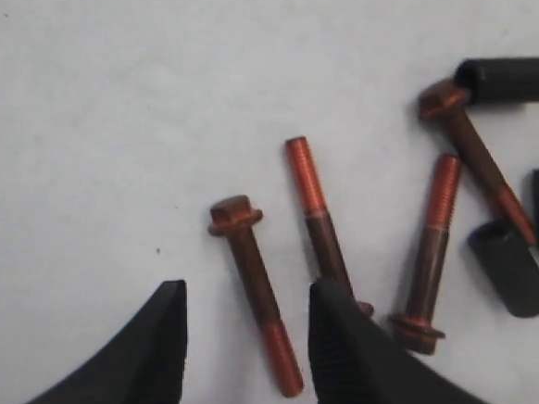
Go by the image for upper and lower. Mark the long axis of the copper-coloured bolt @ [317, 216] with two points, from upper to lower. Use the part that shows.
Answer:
[295, 137] and [341, 299]
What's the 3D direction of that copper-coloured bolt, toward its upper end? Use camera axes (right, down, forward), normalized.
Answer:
[-0.27, -0.96, -0.05]
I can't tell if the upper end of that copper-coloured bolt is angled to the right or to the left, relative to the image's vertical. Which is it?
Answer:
left
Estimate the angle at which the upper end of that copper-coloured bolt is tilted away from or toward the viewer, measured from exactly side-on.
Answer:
toward by 6°
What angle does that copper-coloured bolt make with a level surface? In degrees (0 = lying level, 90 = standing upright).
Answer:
4°
